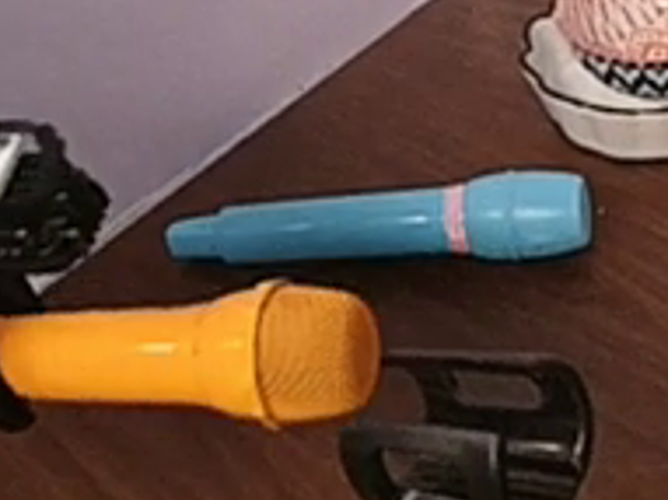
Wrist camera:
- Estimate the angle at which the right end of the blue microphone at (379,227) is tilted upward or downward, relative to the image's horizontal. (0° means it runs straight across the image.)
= 4° upward.
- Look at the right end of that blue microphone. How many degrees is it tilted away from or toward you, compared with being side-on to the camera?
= 21° toward me.
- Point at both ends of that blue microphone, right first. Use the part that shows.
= (590,213) and (168,241)
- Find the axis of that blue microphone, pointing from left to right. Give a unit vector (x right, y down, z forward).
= [0.92, -0.05, -0.39]
